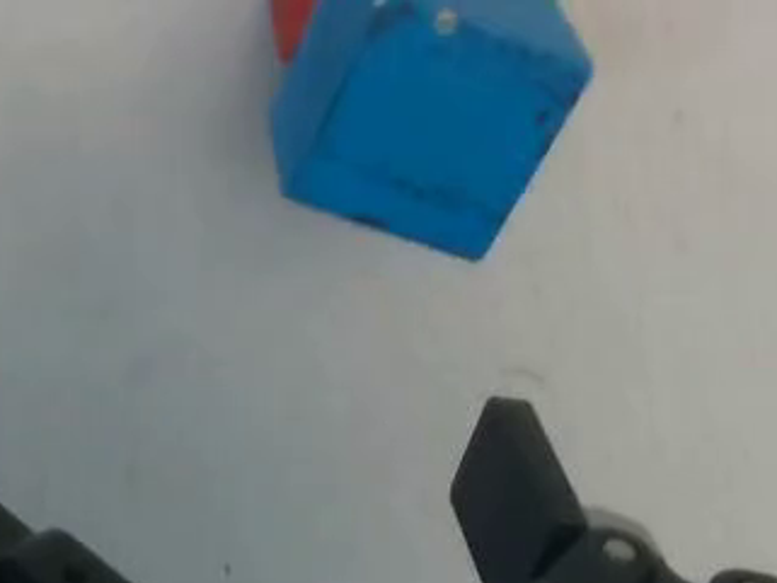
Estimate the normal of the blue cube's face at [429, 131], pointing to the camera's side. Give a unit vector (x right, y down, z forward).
(0.11, 0.56, -0.82)
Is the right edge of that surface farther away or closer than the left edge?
Farther away
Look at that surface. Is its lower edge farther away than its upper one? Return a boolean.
True
